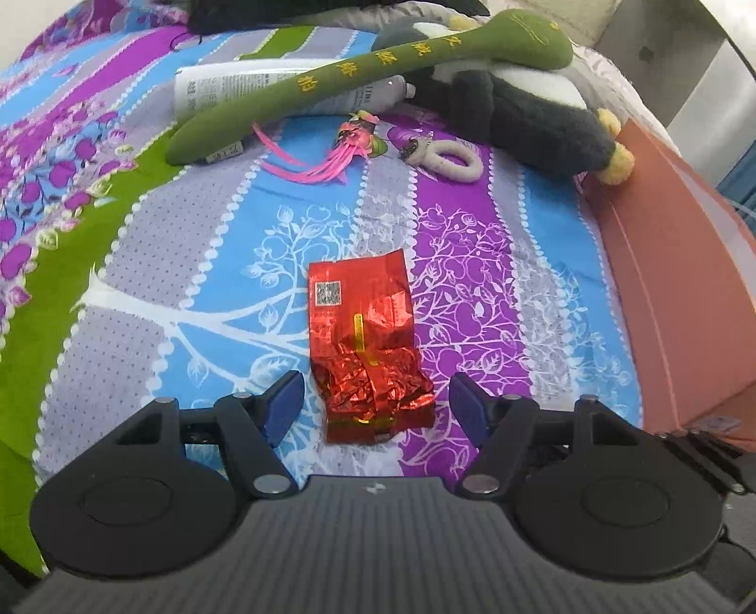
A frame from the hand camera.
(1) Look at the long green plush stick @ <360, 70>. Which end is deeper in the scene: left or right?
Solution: Right.
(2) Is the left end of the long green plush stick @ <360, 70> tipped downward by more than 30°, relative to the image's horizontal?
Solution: Nope.
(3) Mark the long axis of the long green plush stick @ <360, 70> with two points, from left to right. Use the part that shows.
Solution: <165, 158> and <569, 34>
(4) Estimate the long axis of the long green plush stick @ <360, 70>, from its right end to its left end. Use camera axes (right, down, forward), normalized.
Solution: x=-0.86, y=0.49, z=-0.17
